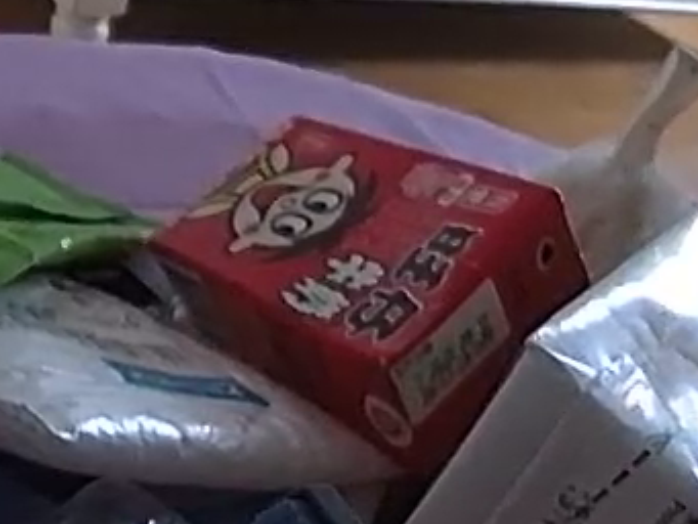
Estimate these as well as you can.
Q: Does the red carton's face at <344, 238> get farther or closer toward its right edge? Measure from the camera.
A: Closer
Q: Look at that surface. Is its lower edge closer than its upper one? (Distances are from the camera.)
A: Yes
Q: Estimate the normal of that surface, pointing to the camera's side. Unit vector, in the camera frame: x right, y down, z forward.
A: x=-0.26, y=-0.77, z=-0.58
